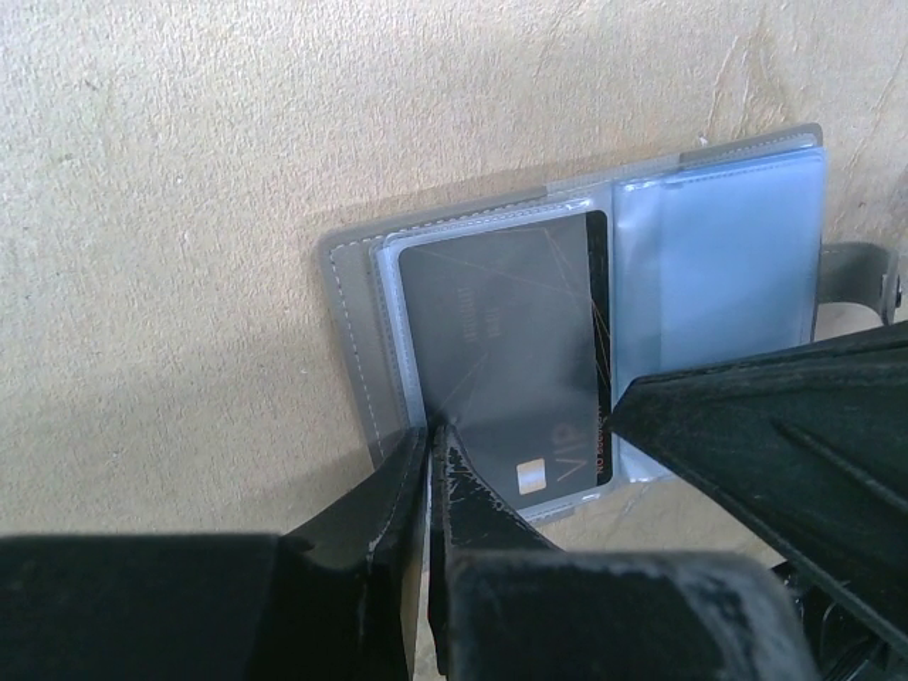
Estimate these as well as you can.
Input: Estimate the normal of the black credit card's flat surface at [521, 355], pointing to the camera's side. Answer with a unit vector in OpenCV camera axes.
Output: x=0.28, y=0.29, z=-0.91
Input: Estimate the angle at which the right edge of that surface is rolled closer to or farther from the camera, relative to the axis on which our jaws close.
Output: 16 deg farther
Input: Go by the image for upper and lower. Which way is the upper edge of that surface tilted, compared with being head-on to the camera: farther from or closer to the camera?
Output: Closer
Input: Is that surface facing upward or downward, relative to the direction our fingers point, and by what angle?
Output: 29 deg up
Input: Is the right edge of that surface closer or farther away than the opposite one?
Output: Farther away
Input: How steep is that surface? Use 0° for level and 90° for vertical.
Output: 4 deg
